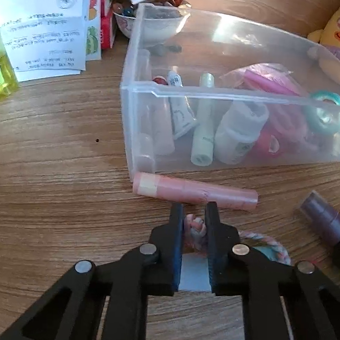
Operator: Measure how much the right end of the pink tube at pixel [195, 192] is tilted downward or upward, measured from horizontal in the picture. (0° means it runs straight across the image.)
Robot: Downward by 10°.
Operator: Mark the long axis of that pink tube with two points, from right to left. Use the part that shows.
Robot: [257, 201] and [133, 180]
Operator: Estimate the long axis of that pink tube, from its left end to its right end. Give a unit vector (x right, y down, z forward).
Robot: x=0.98, y=0.18, z=0.00
